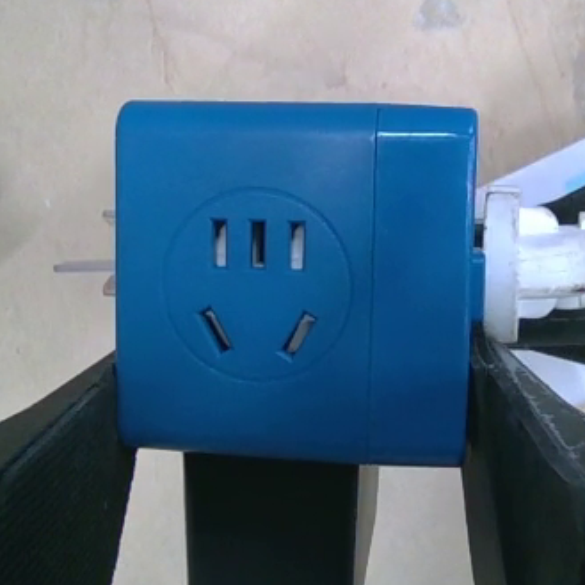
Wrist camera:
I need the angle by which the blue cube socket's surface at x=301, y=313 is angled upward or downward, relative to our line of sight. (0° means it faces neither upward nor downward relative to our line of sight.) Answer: 8° down
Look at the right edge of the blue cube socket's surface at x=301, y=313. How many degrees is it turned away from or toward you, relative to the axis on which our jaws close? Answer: 6° toward
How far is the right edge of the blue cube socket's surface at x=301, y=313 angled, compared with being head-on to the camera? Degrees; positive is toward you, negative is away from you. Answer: 9
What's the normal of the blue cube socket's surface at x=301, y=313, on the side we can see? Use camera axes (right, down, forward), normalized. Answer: x=-0.17, y=0.11, z=-0.98
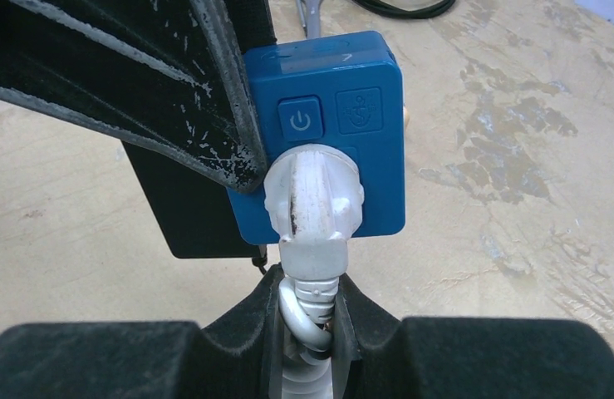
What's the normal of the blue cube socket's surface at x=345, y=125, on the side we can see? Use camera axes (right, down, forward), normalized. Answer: x=-0.02, y=0.48, z=-0.88
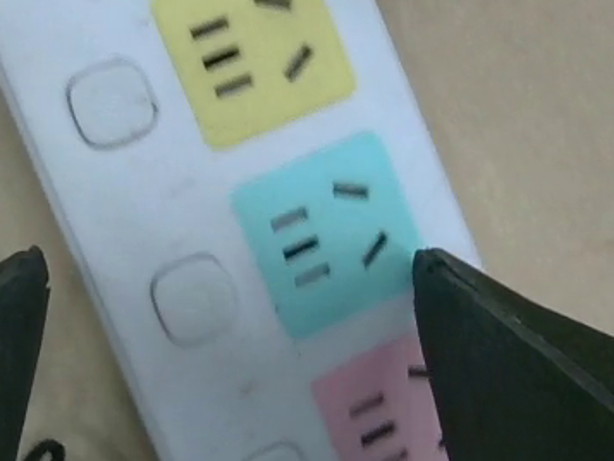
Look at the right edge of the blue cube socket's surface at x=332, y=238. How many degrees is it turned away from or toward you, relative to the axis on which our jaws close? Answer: 9° away
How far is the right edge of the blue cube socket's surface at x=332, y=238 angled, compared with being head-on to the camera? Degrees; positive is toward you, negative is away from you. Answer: -16
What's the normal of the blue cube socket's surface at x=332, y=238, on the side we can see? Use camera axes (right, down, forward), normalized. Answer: x=0.24, y=0.10, z=-0.97
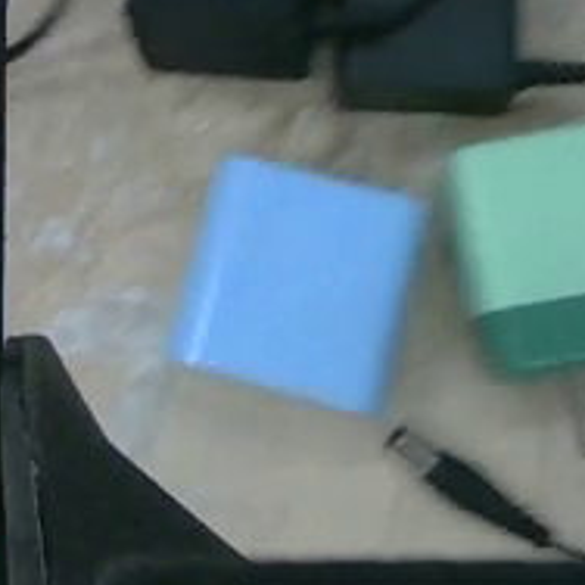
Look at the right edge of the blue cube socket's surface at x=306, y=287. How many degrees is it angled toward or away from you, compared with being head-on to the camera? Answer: 3° away
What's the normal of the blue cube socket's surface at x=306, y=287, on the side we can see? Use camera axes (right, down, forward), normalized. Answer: x=0.04, y=-0.11, z=-0.99
